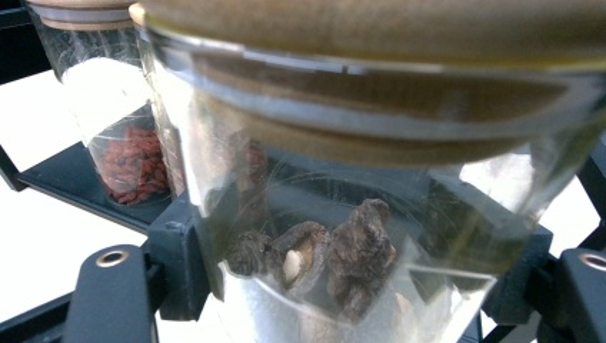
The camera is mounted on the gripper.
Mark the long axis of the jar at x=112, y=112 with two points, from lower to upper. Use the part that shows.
x=144, y=204 and x=71, y=0
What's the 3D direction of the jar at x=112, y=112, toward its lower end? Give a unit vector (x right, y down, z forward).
(-0.03, 0.81, 0.59)
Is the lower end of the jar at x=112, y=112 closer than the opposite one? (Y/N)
N
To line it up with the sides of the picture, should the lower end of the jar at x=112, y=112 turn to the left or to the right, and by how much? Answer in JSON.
{"turn": "left", "degrees": 20}
